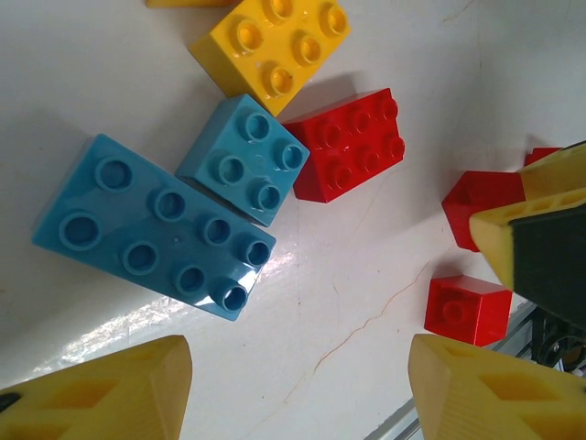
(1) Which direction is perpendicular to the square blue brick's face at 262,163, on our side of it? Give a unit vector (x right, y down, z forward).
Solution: x=0.57, y=0.12, z=-0.82
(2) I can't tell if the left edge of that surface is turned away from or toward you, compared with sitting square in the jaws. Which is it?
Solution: Toward
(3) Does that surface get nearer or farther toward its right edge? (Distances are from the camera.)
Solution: Farther
